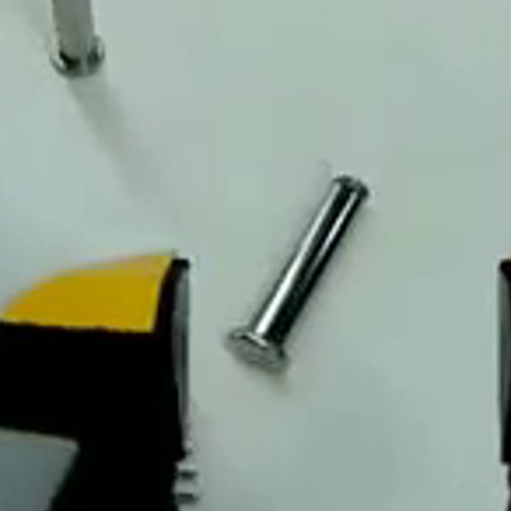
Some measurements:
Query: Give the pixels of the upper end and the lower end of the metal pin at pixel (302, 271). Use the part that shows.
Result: (353, 177) and (249, 363)
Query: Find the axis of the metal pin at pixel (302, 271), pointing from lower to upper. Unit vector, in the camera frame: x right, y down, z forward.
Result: x=0.47, y=-0.79, z=0.39
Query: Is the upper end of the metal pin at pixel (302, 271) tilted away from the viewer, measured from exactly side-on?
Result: Yep.
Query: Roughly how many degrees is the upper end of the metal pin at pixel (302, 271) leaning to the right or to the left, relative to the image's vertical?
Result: 29° to the right.
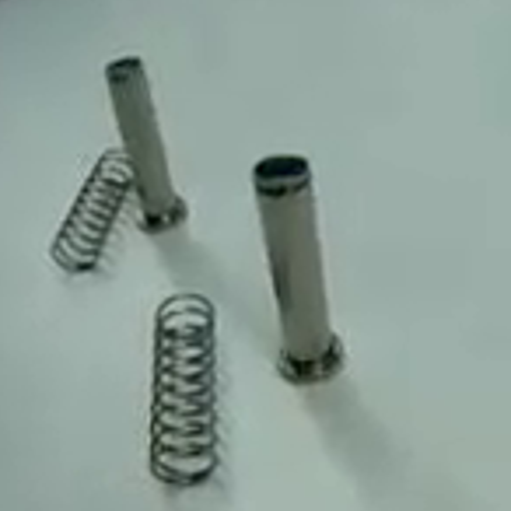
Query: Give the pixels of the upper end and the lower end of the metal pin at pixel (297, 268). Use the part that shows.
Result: (279, 156) and (316, 381)
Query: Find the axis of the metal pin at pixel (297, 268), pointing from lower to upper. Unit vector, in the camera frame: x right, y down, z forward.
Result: x=-0.17, y=-0.76, z=-0.62
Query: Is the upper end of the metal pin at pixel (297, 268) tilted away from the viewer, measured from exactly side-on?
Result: Nope.
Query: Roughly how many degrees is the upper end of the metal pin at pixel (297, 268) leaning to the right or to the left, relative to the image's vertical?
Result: 10° to the left.
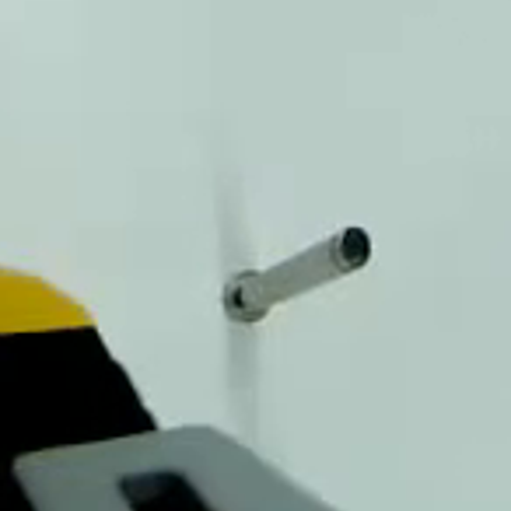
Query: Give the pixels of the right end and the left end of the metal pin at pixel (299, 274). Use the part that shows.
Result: (370, 239) and (226, 305)
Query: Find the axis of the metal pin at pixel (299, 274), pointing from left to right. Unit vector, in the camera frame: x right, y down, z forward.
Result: x=0.50, y=-0.24, z=-0.84
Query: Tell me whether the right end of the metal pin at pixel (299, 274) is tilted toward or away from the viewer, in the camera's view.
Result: Toward the viewer.
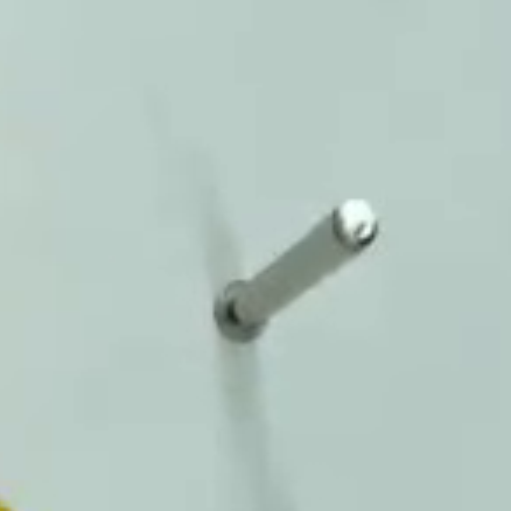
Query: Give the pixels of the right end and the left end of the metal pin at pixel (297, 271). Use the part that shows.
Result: (371, 210) and (219, 328)
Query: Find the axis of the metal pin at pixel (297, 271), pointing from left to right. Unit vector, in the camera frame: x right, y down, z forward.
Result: x=0.49, y=-0.39, z=-0.78
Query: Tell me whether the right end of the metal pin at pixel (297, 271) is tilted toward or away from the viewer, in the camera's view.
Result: Toward the viewer.
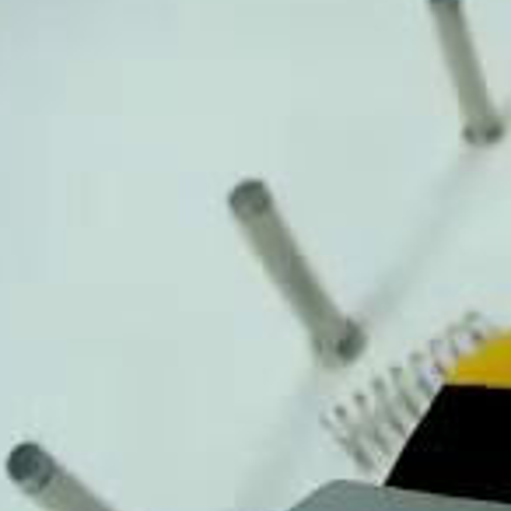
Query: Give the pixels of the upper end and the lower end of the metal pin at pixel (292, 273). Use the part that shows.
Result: (238, 184) and (351, 358)
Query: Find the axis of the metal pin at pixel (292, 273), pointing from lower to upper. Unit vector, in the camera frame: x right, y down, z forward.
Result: x=-0.44, y=-0.67, z=-0.60
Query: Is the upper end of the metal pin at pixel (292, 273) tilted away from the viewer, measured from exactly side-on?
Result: Nope.
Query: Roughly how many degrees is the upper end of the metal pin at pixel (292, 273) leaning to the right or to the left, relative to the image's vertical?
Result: 33° to the left.
